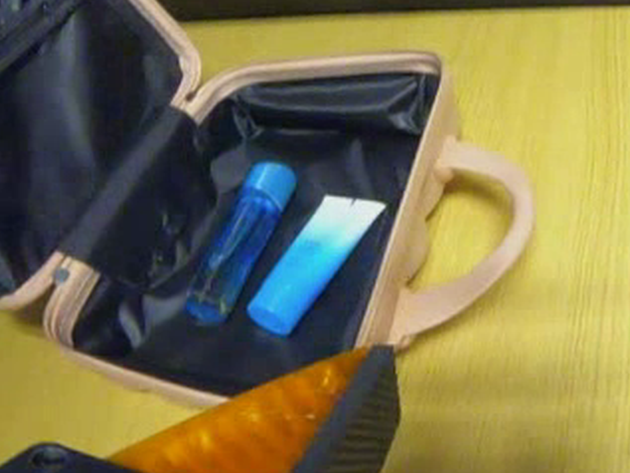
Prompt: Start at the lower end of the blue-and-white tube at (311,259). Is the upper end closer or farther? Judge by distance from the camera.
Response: farther

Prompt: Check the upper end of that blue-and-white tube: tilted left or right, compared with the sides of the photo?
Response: right

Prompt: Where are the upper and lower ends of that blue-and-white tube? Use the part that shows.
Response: (362,191) and (262,328)

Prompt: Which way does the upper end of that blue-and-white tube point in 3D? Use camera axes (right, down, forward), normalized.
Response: x=0.47, y=-0.67, z=0.58

